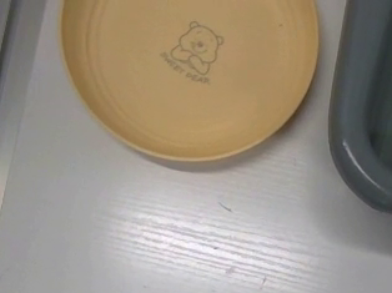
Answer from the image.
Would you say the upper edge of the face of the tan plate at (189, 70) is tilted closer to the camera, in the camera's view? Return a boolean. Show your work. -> Normal (right, down, forward): x=-0.14, y=-0.29, z=-0.94
Result: False
